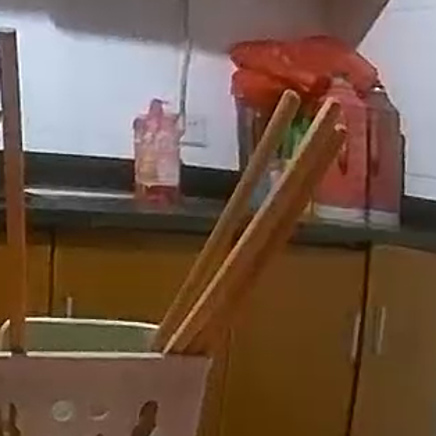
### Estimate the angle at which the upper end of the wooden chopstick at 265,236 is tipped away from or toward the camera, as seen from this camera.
7 deg toward

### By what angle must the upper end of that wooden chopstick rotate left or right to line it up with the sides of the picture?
Turn it 33 deg left

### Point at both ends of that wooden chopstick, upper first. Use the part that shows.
344,109 and 178,361

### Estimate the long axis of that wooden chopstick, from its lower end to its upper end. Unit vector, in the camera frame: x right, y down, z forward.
[0.57, -0.81, -0.13]

